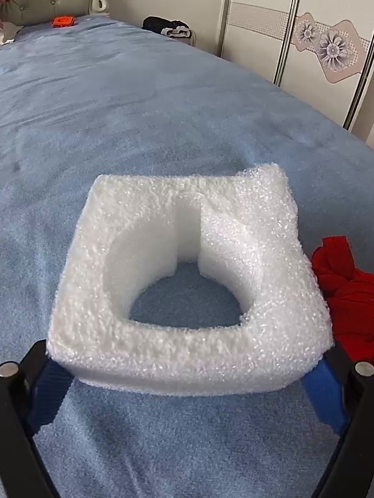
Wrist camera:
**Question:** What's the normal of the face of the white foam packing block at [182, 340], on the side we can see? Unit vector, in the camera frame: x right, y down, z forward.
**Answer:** (0.01, -0.59, -0.81)

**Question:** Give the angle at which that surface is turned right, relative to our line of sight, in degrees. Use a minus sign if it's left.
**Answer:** 0

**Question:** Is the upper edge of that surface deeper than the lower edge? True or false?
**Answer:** True.

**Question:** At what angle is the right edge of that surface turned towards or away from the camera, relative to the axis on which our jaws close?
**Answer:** 0 degrees.

